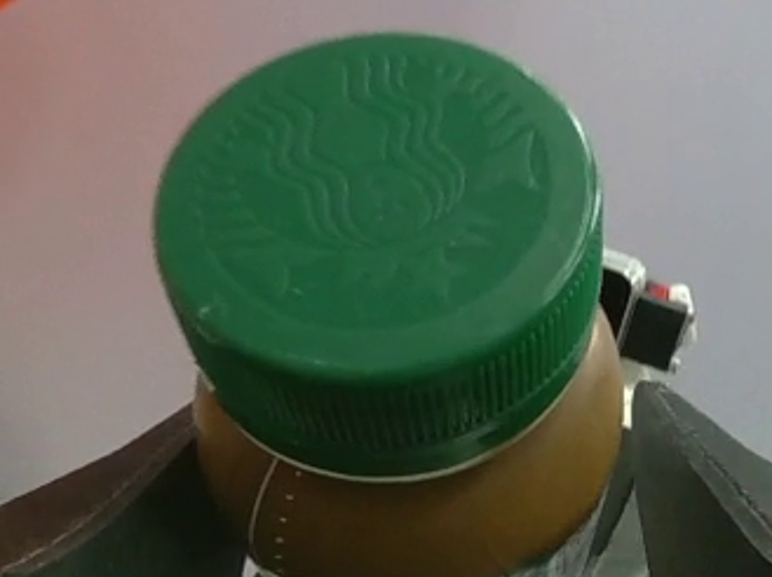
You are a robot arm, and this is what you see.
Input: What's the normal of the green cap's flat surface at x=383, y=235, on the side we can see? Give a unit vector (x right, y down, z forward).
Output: x=-0.14, y=-0.53, z=-0.84
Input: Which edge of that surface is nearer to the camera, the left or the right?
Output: Right
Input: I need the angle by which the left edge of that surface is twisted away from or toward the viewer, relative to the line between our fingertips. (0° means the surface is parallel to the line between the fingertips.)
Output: 3° away
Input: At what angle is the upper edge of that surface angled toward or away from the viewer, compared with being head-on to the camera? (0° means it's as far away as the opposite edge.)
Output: 36° away
